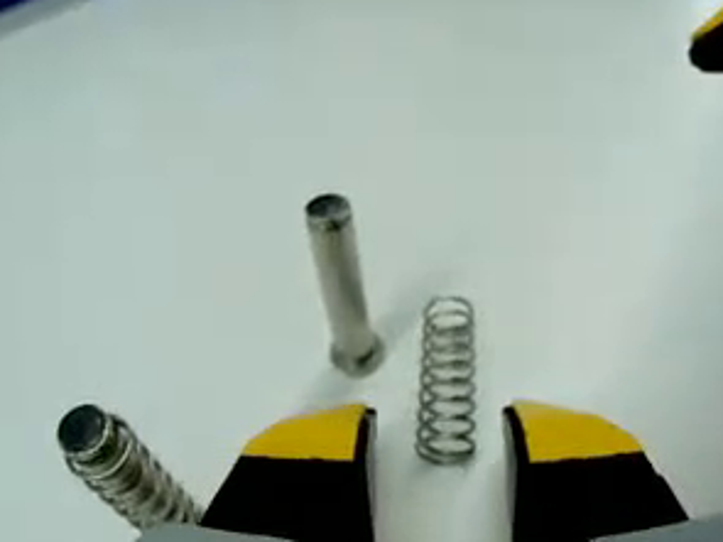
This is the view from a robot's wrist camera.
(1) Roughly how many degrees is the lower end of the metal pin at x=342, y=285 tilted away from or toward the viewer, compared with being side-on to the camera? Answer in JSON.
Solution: {"direction": "away", "degrees": 47}
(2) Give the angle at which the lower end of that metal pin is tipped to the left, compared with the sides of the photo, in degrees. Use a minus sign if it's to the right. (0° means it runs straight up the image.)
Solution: -12
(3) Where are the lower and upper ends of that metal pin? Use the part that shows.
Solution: x=362, y=376 and x=323, y=194
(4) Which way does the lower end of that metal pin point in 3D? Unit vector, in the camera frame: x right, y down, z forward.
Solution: (0.12, 0.72, 0.69)
